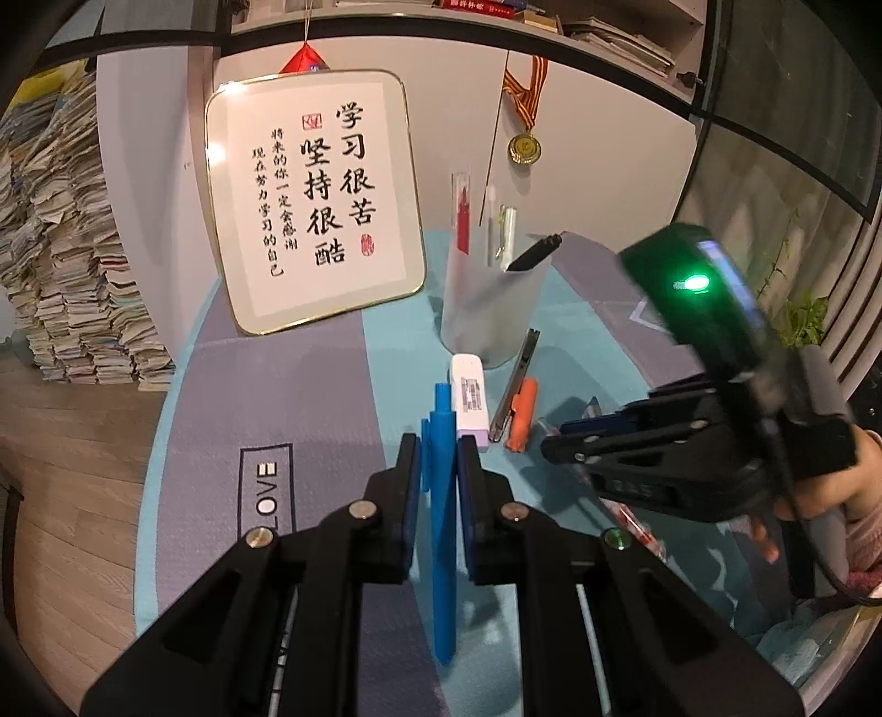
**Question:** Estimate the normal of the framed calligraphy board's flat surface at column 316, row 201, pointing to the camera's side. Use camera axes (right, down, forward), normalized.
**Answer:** x=0.48, y=0.30, z=-0.83

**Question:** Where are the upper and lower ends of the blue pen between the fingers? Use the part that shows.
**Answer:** column 442, row 383 and column 446, row 667

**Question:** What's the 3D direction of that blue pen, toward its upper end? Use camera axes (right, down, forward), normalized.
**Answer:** x=-0.01, y=-0.87, z=0.50

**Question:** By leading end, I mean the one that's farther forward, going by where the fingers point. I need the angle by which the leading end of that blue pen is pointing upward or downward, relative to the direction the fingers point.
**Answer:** 45° upward

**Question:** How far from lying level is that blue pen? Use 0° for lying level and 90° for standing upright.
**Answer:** 15°

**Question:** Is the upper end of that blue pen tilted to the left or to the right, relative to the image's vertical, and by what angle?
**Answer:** 1° to the left

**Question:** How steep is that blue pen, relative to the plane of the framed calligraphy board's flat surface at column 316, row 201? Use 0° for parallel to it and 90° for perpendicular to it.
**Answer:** 43°

